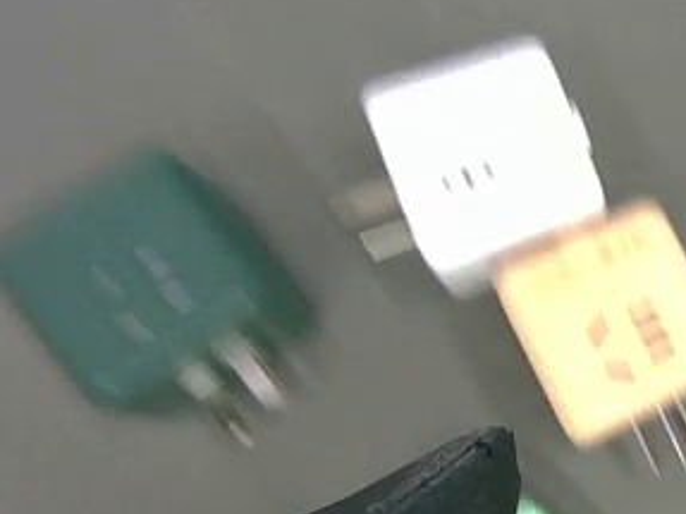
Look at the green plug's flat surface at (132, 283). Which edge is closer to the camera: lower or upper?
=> the lower edge
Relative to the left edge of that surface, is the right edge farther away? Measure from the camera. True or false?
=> false
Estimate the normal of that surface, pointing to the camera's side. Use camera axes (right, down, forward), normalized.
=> (-0.21, -0.24, -0.95)
